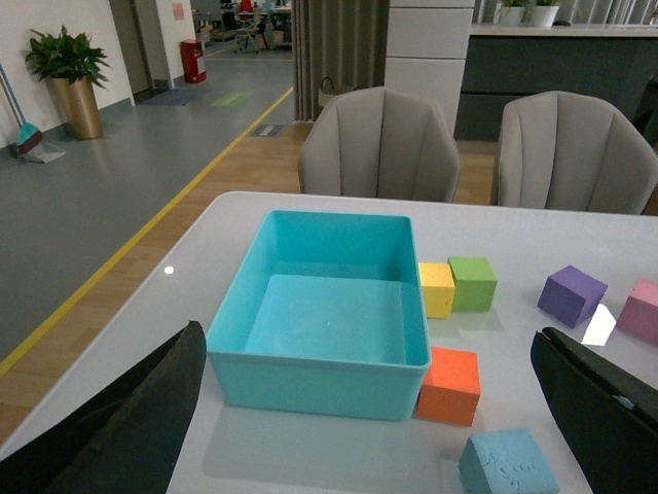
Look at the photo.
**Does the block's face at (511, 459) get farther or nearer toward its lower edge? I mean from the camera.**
nearer

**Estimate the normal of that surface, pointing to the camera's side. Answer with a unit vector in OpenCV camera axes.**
[-0.01, -0.86, -0.51]

